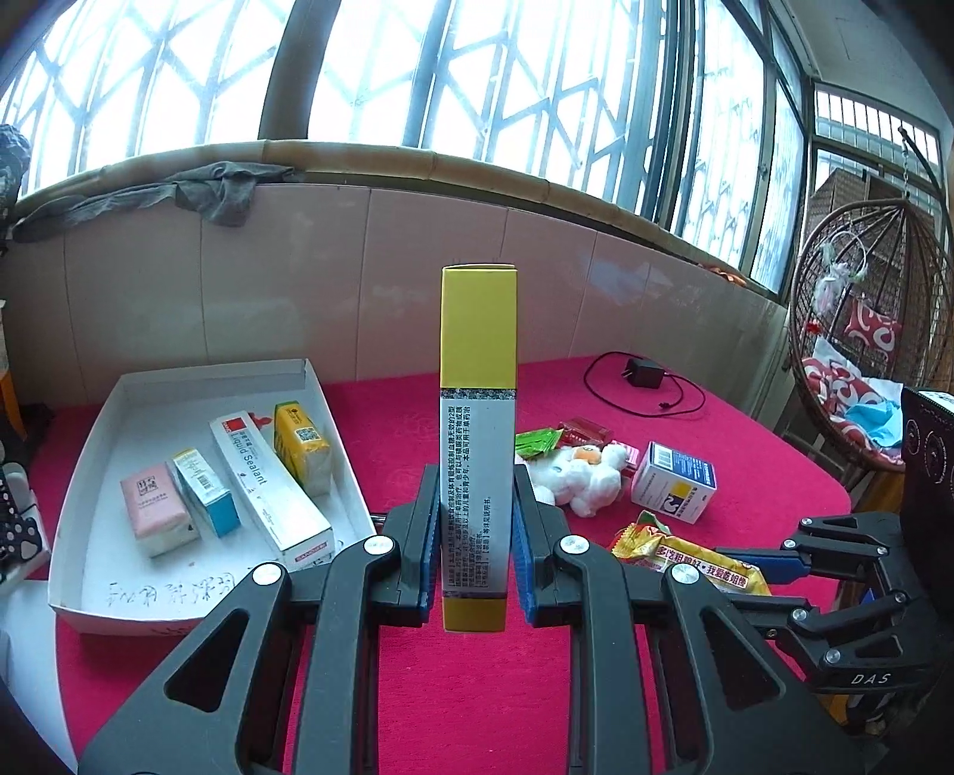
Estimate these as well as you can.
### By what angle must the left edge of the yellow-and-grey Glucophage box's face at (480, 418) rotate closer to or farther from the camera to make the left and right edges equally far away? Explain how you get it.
Normal (right, down, forward): x=-0.03, y=0.04, z=-1.00
Result: Turn it 1 degree closer to the camera.

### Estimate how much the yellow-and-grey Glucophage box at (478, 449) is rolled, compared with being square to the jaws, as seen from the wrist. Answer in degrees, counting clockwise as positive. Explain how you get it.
Ends: upper (483, 264); lower (472, 632)
Axis, lower to upper (right, down, forward): x=0.03, y=-1.00, z=-0.05
Fingers: x=-0.02, y=-0.26, z=0.97
Result: 1

